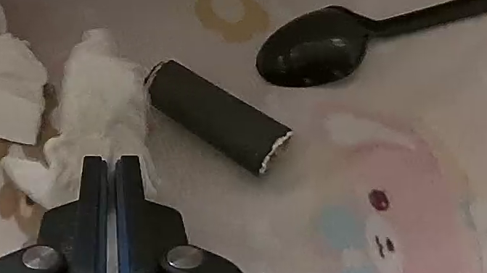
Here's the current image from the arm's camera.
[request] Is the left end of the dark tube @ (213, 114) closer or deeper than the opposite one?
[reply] deeper
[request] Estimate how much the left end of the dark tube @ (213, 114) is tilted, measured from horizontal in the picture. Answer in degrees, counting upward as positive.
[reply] 35
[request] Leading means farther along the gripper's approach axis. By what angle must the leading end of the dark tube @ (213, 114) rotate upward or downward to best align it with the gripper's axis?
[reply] turn it down by 17°
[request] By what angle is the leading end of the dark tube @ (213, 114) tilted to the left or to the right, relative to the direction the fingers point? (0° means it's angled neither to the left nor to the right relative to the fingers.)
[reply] left by 37°
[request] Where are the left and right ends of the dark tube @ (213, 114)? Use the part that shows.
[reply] (150, 70) and (276, 159)
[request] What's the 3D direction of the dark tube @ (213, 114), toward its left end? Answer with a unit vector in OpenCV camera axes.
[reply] [-0.75, -0.53, 0.39]
